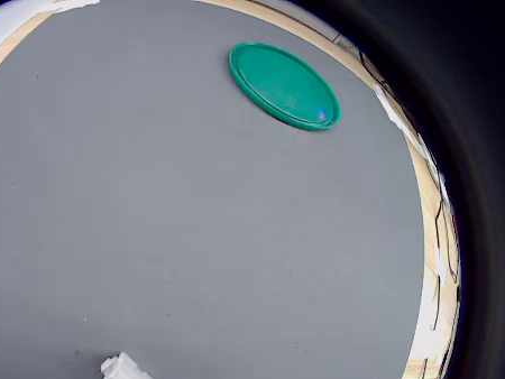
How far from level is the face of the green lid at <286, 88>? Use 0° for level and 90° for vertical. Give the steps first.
Normal (right, down, forward): x=0.29, y=-0.26, z=-0.92
Up: x=0.29, y=-0.27, z=-0.92
Result: 0°
